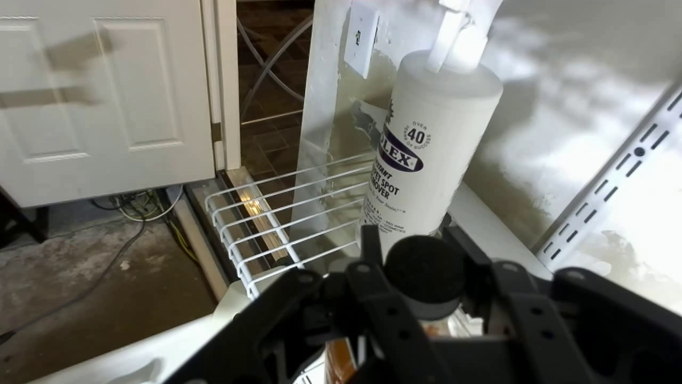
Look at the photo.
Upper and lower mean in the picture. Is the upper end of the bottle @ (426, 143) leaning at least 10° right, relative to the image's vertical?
Yep
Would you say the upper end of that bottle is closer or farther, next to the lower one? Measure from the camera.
Closer
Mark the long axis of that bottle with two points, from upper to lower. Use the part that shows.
(473, 14) and (384, 257)
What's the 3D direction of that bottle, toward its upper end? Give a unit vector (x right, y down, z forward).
x=0.17, y=-0.77, z=-0.62
